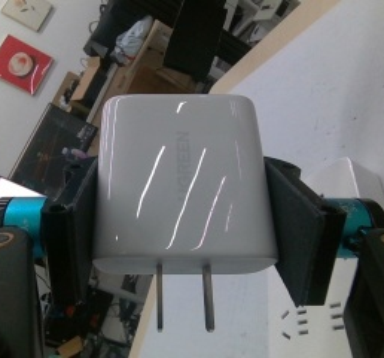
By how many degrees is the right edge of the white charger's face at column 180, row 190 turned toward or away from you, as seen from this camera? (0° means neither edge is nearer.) away by 5°
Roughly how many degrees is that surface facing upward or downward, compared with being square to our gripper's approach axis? up by 40°
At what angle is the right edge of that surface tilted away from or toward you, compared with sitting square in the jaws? 0°
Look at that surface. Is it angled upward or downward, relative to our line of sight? up
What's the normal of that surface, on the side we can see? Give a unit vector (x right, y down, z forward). x=0.11, y=-0.39, z=-0.92
